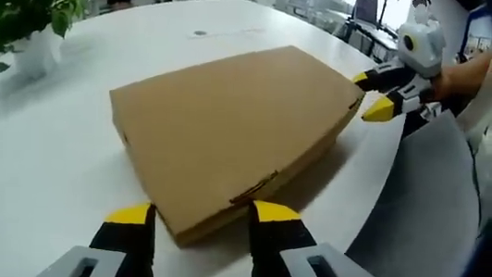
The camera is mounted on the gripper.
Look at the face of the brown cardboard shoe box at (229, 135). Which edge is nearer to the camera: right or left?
left

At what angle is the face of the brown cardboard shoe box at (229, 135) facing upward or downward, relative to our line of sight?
42 degrees up

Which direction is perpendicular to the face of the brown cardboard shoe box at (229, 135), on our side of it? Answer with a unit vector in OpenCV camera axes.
[0.19, -0.65, -0.74]

